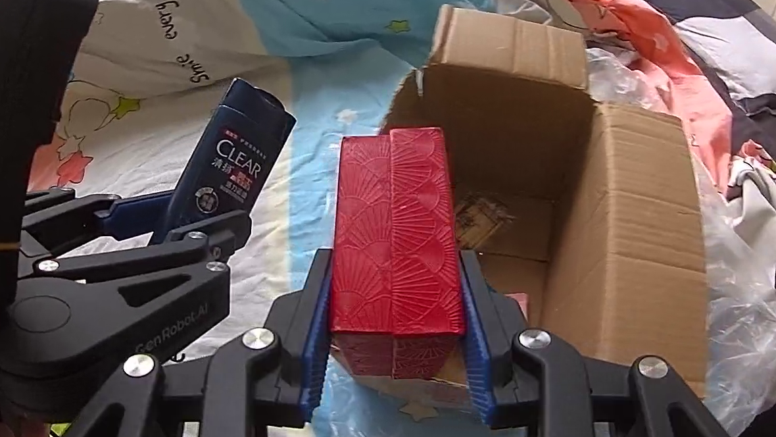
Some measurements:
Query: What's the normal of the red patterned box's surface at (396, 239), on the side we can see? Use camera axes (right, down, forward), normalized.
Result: [-0.08, -0.50, -0.86]
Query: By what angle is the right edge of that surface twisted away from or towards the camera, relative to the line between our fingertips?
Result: 4 degrees towards the camera.
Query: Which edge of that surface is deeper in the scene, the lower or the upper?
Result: The upper edge.
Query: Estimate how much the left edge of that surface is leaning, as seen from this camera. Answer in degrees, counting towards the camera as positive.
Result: -4
